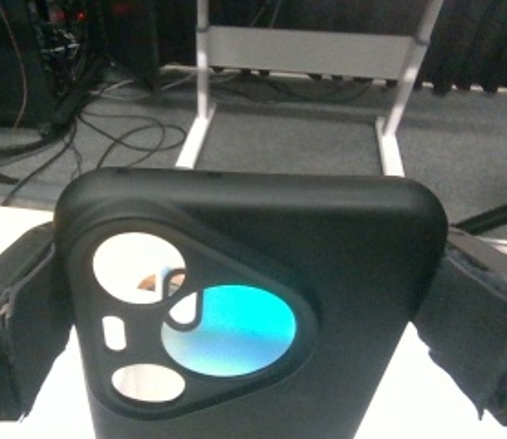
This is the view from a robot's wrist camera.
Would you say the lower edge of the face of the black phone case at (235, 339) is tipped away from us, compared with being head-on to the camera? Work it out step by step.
Normal (right, down, forward): (0.13, 0.42, -0.90)
Result: yes
